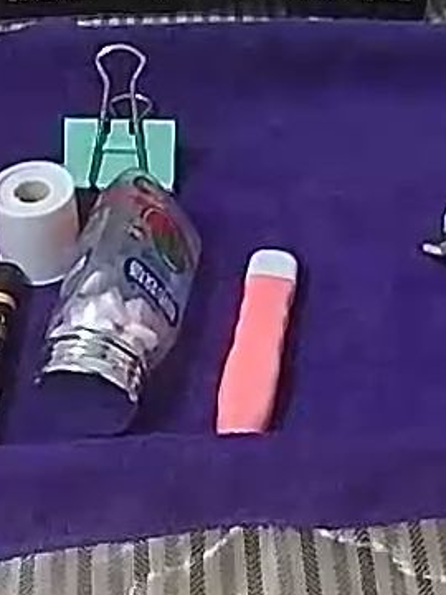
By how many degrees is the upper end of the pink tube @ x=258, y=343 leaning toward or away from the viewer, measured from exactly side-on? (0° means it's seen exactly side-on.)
41° away.
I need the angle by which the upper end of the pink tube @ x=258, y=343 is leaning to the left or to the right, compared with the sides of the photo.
11° right.
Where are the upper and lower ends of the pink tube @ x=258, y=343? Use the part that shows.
x=276, y=248 and x=239, y=439
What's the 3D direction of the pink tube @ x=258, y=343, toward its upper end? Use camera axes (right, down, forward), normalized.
[0.17, -0.72, 0.67]
